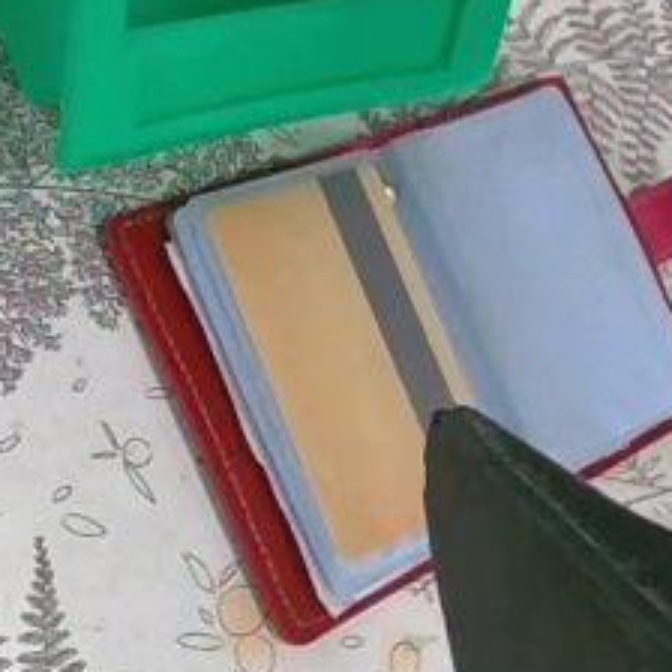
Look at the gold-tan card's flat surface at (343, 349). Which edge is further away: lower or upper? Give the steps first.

Normal (right, down, forward): (0.56, -0.27, -0.78)
Result: The upper edge.

